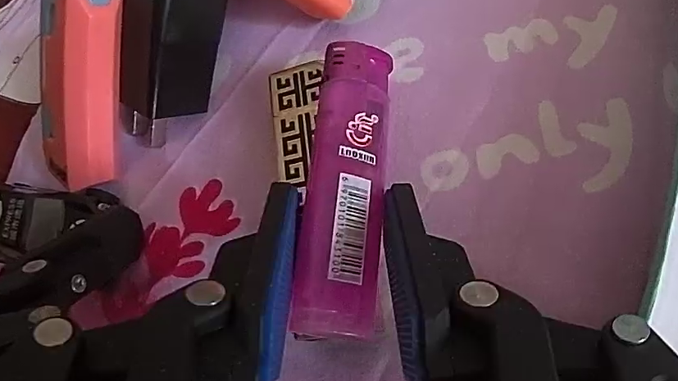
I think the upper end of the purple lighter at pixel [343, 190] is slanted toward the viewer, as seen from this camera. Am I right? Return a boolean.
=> false
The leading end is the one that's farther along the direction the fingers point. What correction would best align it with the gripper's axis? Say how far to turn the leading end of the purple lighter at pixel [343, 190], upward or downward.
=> turn it 39° downward
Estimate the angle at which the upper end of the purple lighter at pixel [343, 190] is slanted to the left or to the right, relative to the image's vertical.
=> 4° to the right
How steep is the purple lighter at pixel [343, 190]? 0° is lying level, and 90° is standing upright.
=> 6°
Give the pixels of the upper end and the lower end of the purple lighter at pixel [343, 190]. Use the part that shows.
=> [354, 41] and [331, 338]
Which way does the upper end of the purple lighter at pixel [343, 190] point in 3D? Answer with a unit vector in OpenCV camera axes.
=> x=0.07, y=-0.92, z=0.38
